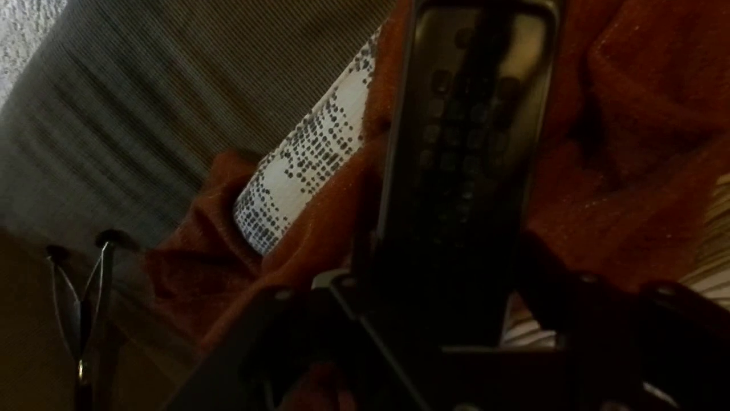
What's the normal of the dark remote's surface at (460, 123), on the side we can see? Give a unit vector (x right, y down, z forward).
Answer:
x=-0.12, y=0.18, z=-0.98
